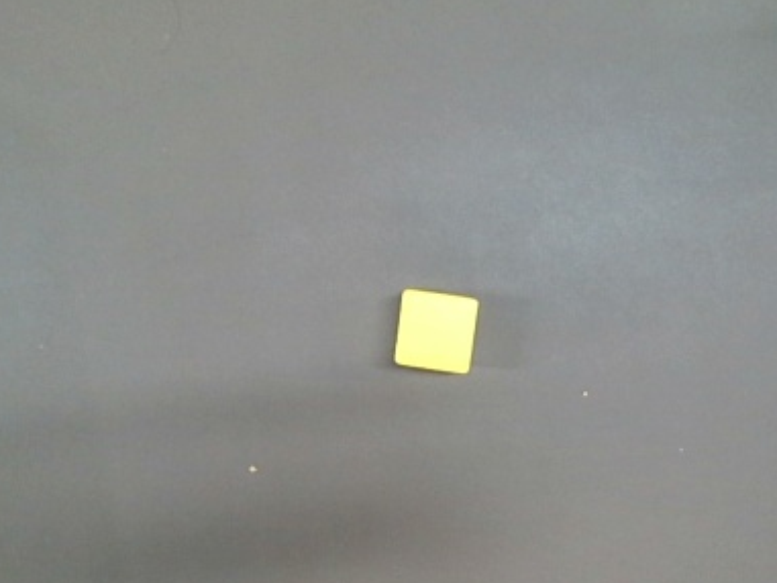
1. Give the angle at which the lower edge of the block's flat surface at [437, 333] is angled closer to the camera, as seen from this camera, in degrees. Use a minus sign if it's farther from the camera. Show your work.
Normal (right, down, forward): [-0.10, 0.03, -0.99]
Result: -4
